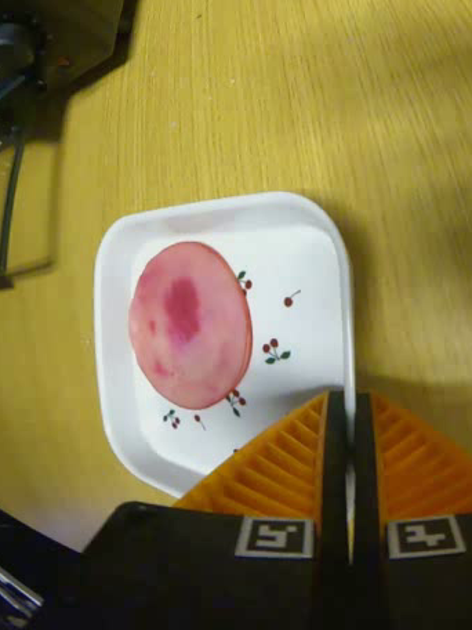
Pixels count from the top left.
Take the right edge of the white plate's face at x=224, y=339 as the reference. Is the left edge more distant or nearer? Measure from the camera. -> More distant.
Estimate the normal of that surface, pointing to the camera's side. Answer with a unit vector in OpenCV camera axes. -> (-0.58, 0.05, -0.81)
